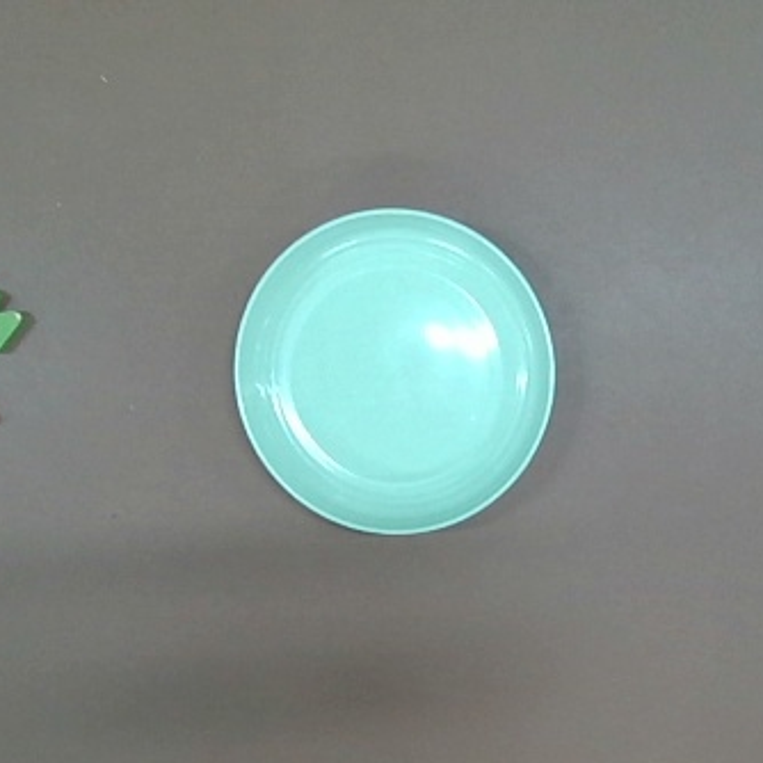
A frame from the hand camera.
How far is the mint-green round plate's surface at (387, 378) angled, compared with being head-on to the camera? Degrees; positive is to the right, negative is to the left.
-7

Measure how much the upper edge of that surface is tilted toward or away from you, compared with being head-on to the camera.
Away by 1°

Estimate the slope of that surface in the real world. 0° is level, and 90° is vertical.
0°

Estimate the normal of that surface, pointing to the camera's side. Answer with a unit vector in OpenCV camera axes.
x=-0.13, y=-0.02, z=-0.99

